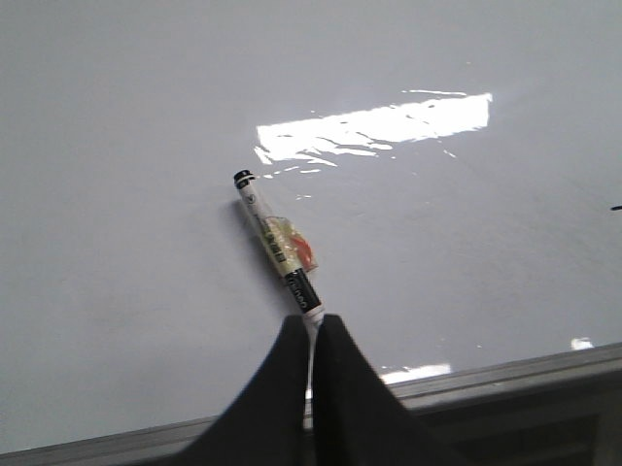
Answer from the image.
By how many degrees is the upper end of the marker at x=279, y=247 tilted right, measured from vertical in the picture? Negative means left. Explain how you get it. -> Ends: upper x=238, y=172; lower x=320, y=324
Result: -29
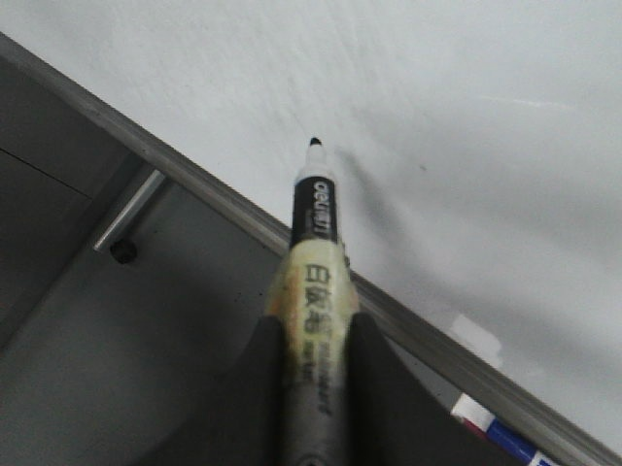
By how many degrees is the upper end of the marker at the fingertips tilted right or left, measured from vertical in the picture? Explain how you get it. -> Ends: upper x=316, y=138; lower x=316, y=465
Result: 0°
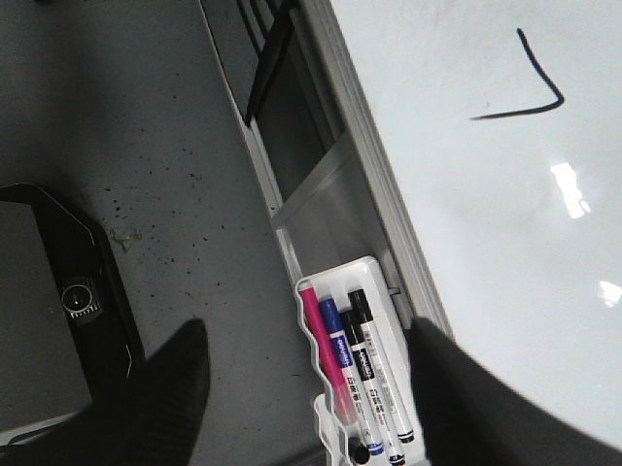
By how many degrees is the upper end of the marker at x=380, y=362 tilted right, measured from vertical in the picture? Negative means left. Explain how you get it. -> Ends: upper x=355, y=290; lower x=409, y=442
Result: -19
